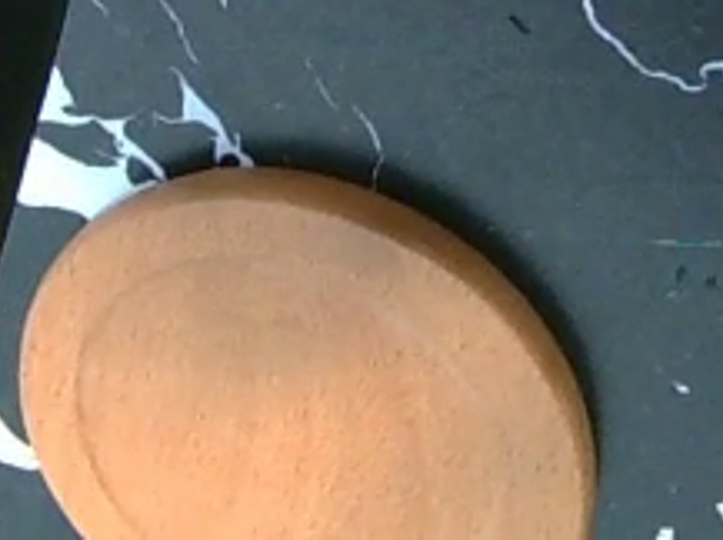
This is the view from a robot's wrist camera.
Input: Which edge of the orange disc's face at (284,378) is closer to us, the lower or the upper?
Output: upper
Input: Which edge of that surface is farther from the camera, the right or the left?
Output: left
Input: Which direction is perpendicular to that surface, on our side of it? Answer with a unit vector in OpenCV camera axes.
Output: [-0.28, 0.61, -0.74]
